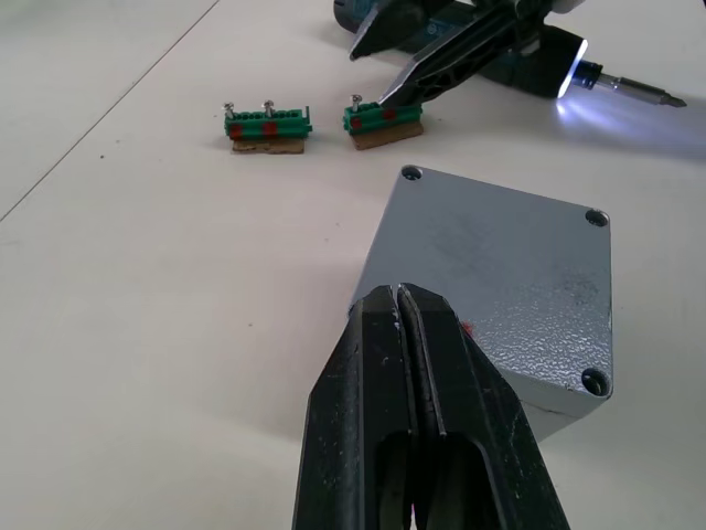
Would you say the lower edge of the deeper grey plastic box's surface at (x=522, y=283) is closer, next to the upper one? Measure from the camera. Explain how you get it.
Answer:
Normal (right, down, forward): [0.02, -0.58, -0.81]
Result: Yep
